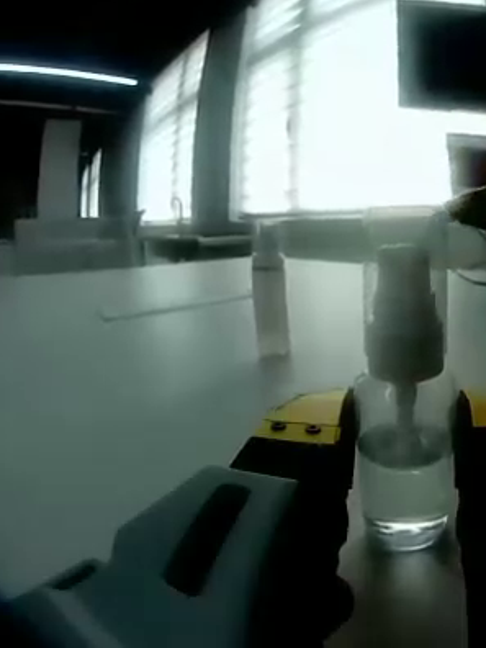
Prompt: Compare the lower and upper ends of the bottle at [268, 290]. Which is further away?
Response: lower

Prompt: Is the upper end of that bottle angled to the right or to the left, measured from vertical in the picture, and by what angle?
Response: 3° left

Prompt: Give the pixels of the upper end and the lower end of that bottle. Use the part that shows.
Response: [266, 223] and [274, 356]

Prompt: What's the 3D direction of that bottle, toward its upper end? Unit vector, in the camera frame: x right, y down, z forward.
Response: x=-0.08, y=-0.95, z=-0.30

